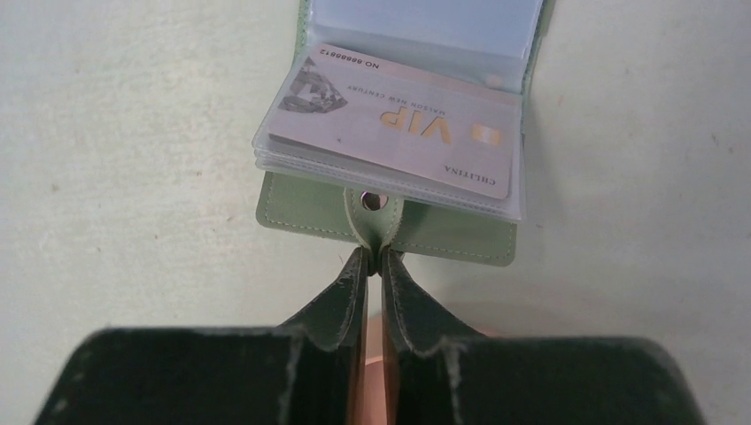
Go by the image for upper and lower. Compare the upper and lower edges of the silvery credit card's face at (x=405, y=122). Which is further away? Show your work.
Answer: Normal (right, down, forward): [0.12, -0.39, -0.91]
Result: upper
